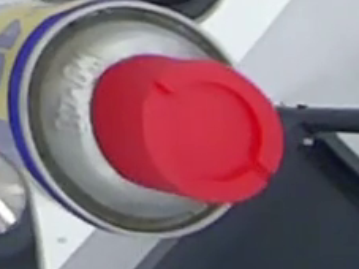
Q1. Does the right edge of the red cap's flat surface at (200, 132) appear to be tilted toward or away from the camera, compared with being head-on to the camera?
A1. Away.

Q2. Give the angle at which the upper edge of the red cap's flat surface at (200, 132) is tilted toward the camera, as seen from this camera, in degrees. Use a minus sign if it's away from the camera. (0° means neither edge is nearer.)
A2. 5

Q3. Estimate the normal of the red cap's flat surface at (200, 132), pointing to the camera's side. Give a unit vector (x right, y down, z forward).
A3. x=0.47, y=0.08, z=-0.88

